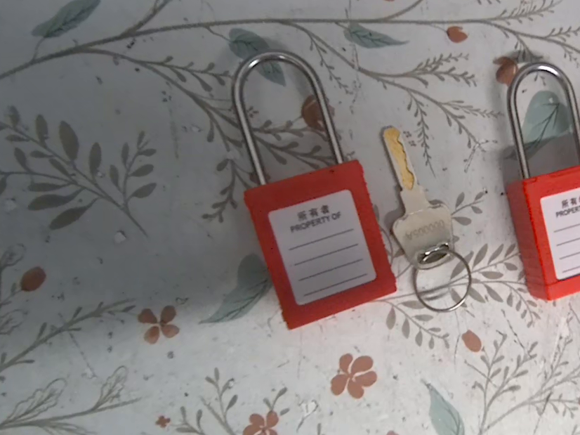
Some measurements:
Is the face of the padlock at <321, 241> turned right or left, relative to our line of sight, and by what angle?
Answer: 2 degrees left
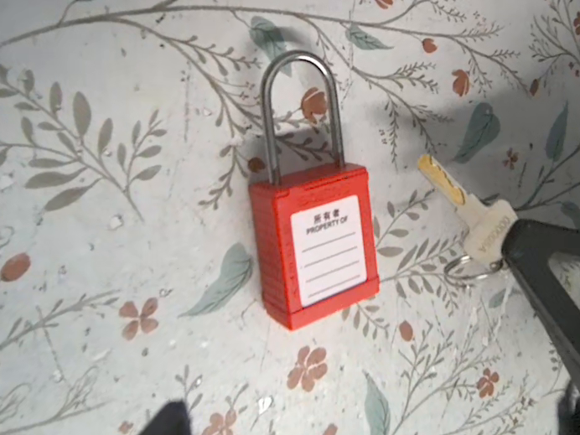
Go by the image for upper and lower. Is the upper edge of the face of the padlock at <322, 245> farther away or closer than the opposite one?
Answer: closer
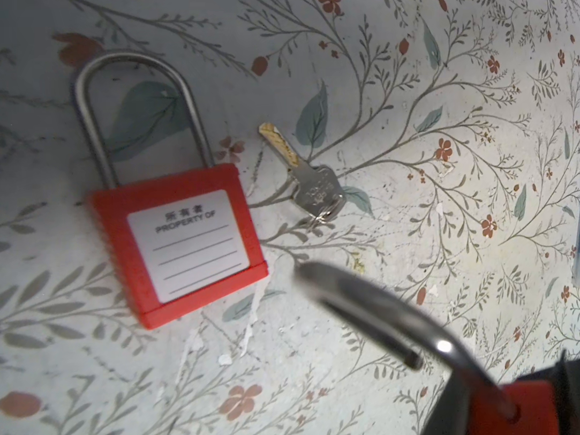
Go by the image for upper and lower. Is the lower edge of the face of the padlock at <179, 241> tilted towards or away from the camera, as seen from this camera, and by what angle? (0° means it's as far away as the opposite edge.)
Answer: 7 degrees away
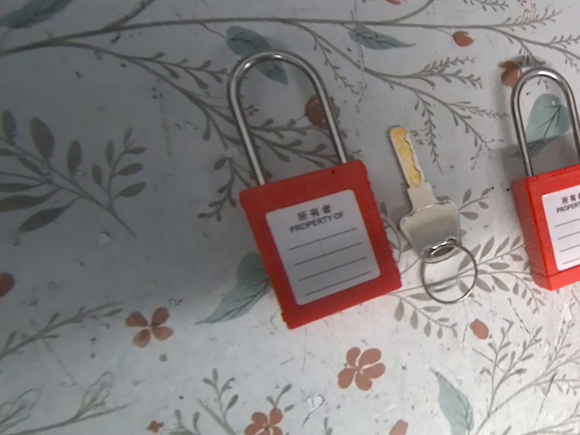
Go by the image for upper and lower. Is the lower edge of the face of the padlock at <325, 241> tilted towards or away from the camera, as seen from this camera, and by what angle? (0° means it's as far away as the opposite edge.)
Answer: 3 degrees away
